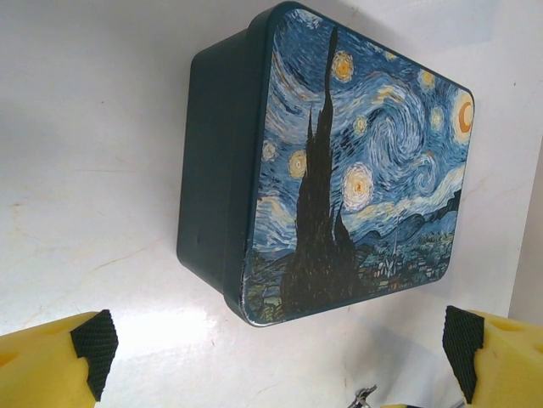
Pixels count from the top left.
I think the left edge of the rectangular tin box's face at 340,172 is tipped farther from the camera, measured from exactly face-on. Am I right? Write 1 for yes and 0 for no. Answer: 0
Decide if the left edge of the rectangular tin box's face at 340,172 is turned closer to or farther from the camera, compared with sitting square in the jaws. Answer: Closer to the camera
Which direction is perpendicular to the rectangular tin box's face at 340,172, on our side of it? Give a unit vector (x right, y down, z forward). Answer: (0.59, 0.16, -0.79)
